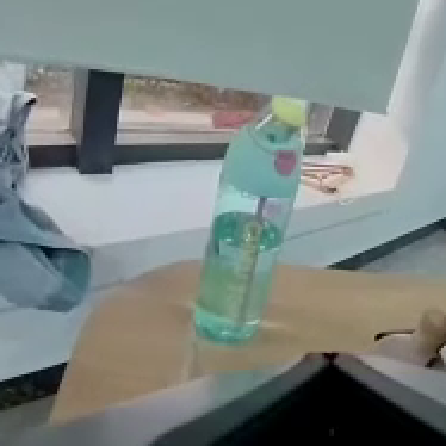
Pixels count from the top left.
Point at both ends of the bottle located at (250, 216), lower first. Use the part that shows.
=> (221, 342) and (282, 95)
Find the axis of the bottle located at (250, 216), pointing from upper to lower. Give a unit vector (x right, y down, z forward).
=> [-0.19, 0.87, 0.45]
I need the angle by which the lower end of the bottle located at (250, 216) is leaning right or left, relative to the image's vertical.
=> 14° left
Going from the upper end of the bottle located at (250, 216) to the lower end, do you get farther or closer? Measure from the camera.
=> Farther
